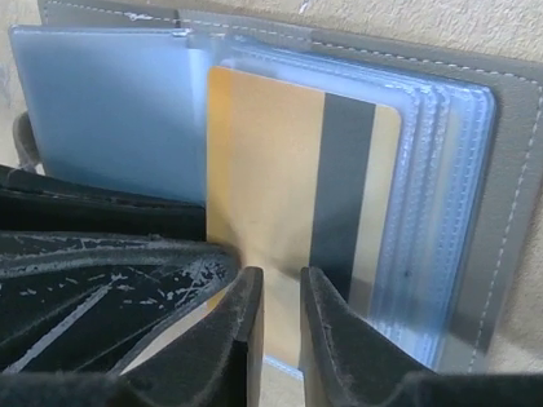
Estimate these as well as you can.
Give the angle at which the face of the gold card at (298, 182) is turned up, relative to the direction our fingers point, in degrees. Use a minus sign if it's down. 26
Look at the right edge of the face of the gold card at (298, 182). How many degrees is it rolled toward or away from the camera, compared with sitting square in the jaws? 26 degrees toward.
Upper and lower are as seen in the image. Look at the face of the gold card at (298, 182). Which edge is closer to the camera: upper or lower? Upper.
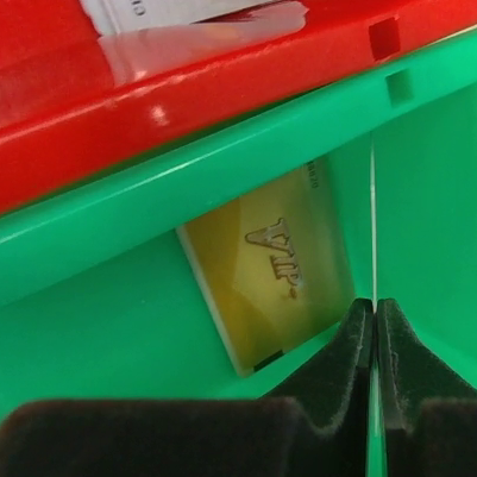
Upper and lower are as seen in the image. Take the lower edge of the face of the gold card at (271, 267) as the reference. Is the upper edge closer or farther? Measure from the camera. Closer.
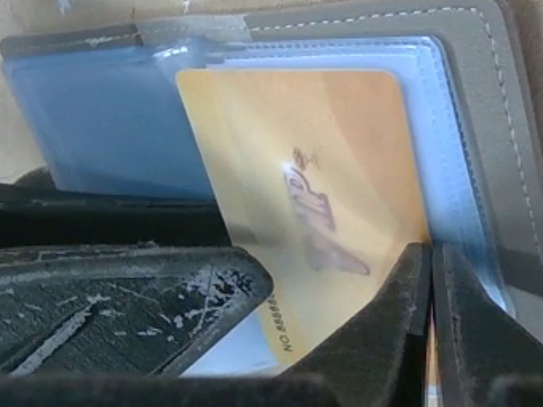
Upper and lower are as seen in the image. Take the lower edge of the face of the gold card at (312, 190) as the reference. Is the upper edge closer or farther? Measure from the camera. Closer.
